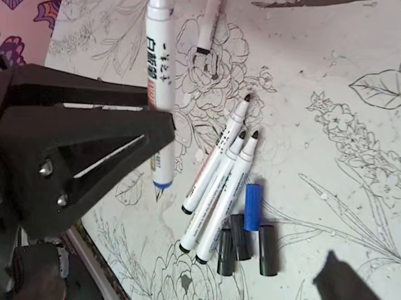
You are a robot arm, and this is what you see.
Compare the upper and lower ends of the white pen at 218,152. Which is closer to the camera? upper
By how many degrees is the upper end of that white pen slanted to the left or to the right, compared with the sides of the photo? right by 29°
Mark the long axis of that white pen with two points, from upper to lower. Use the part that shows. 250,94 and 185,212
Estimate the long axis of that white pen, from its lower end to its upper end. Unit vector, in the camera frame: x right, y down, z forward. [0.46, -0.79, -0.40]
